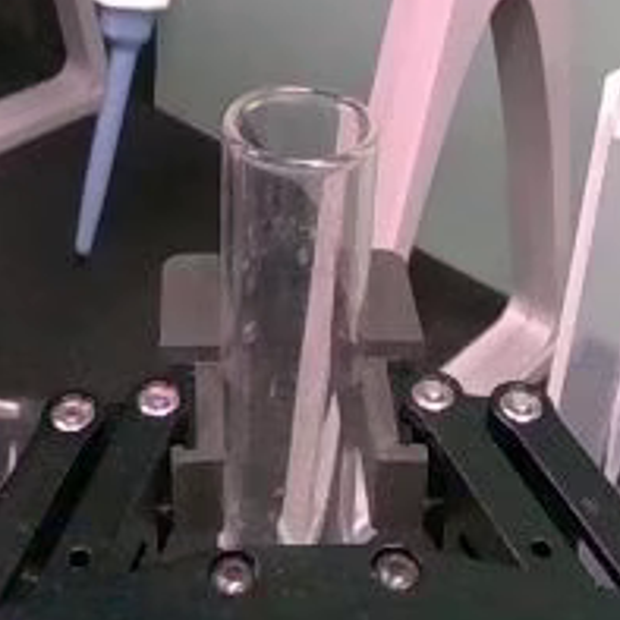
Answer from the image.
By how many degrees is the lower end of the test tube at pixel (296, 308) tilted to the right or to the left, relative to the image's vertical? left by 4°
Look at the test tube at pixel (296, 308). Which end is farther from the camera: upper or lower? lower
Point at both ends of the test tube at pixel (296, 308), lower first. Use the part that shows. (278, 551) and (312, 89)
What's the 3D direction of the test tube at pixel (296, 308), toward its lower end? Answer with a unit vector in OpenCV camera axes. [-0.08, 0.88, 0.47]
